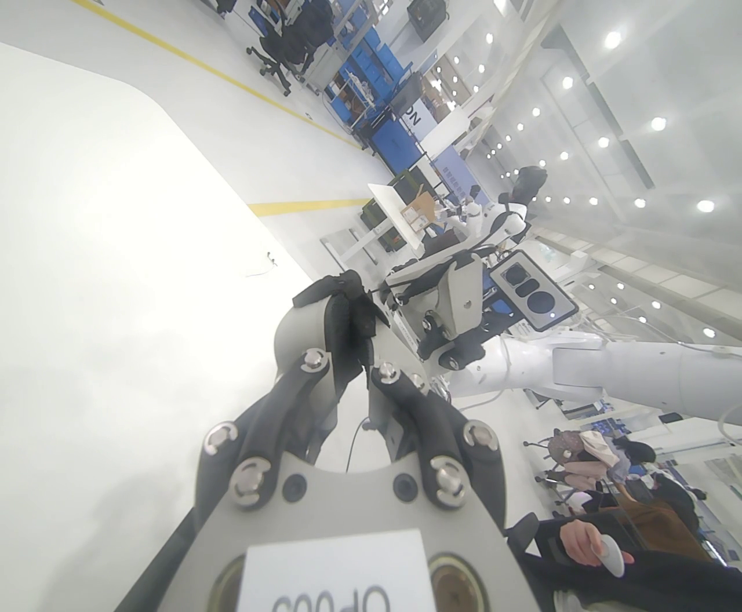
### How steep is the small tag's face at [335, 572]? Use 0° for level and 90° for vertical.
48°

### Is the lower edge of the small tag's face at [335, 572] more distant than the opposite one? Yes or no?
no

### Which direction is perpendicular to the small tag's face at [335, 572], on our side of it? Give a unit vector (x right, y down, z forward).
x=0.02, y=-0.84, z=-0.54

